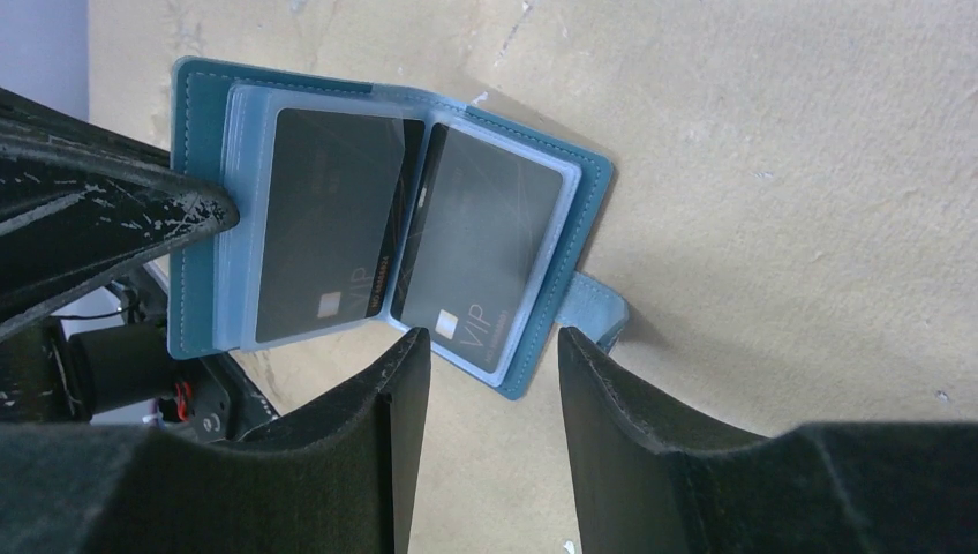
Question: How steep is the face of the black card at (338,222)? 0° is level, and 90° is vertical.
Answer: 89°

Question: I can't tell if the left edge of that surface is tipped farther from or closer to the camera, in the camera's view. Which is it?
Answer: closer to the camera

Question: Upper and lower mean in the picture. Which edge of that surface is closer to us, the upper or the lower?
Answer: the upper edge

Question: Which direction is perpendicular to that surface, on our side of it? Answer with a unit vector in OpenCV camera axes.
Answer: x=0.72, y=0.46, z=-0.51

